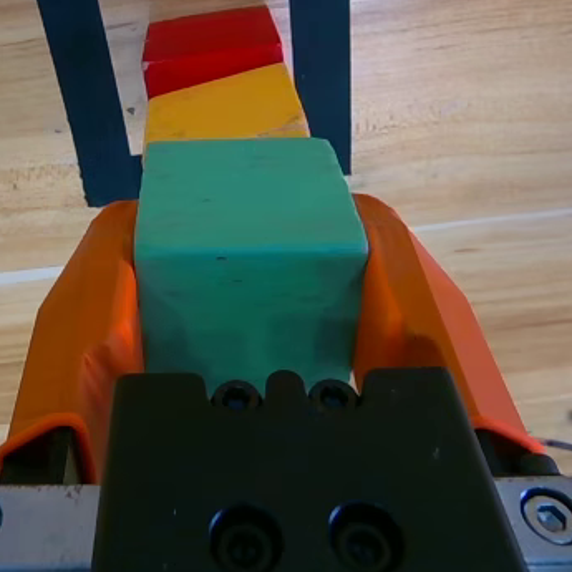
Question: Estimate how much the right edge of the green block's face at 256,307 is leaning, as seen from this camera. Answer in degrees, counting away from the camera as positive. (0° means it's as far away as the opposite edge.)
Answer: 7

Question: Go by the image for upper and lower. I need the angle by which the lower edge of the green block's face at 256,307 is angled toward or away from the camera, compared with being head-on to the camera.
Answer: away by 43°

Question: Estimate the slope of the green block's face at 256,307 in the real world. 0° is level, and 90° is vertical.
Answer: 1°

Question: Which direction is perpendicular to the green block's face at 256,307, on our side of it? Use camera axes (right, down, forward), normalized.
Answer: x=0.13, y=0.65, z=-0.75

